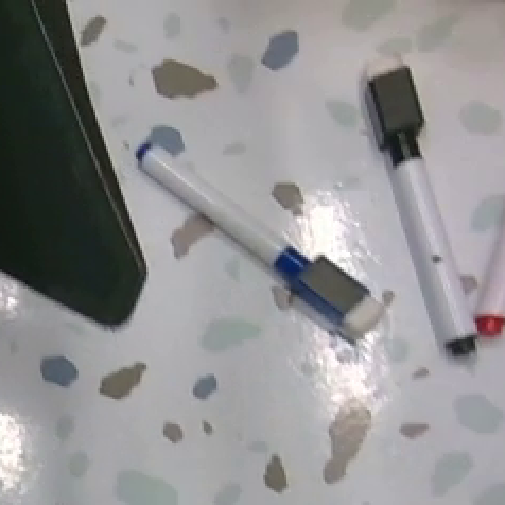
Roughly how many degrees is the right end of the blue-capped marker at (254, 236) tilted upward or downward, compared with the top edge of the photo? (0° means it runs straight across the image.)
Downward by 37 deg.

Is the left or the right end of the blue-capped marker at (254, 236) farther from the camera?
The left end.

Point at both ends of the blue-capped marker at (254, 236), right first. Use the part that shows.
(374, 326) and (138, 150)

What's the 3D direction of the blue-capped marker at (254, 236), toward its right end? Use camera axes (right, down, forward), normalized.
[0.74, 0.60, -0.31]

